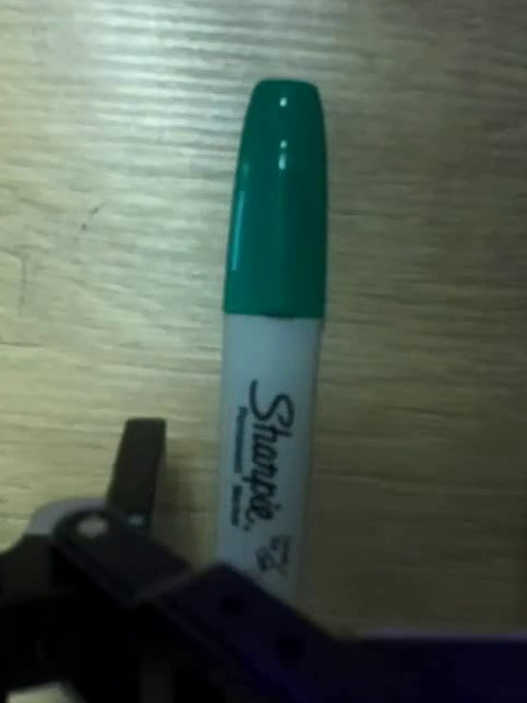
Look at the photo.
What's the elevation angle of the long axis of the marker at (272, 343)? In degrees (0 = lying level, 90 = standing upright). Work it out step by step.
Ends: upper (287, 80); lower (259, 597)
Axis, lower to upper (right, down, forward): x=0.05, y=-1.00, z=-0.02
Up: x=0.02, y=0.04, z=-1.00
Result: 1°

